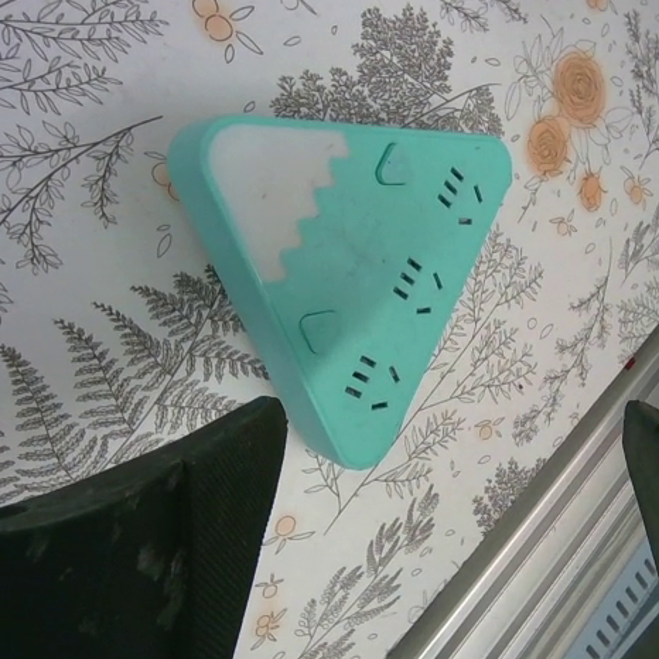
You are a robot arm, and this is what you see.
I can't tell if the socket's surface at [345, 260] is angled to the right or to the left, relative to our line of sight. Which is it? right
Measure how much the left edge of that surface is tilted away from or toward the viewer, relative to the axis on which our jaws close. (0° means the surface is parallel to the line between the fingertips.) 43 degrees toward
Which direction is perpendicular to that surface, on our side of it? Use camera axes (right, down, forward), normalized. [0.49, 0.15, -0.86]
